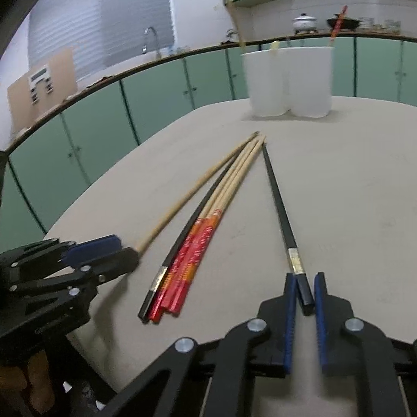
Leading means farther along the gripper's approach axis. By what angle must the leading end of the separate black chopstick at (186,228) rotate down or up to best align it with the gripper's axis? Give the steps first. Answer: Ends: upper (246,142); lower (139,321)
Axis, lower to upper (right, down, forward): (0.38, -0.62, 0.69)
Fingers: (0.39, -0.19, 0.90)
Result: turn it down by 27 deg
